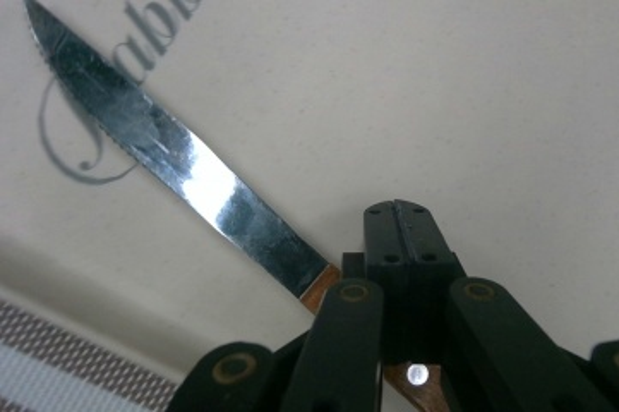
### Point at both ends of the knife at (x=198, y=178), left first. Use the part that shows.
(x=12, y=8) and (x=328, y=298)

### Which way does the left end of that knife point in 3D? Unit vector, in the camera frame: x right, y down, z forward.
[-0.73, -0.68, 0.06]

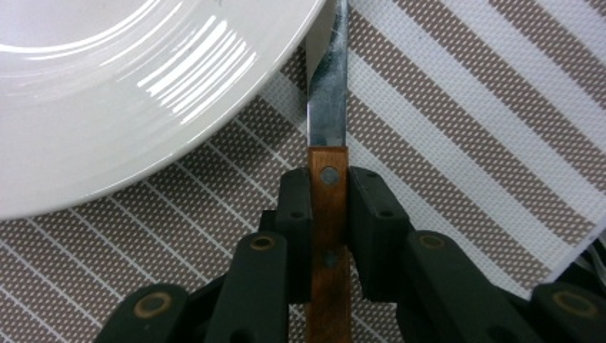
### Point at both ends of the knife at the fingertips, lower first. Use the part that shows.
(x=332, y=342) and (x=324, y=0)

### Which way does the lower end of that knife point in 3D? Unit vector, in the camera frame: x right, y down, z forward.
[0.02, 1.00, -0.02]

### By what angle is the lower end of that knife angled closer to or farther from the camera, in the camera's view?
closer to the camera by 2°

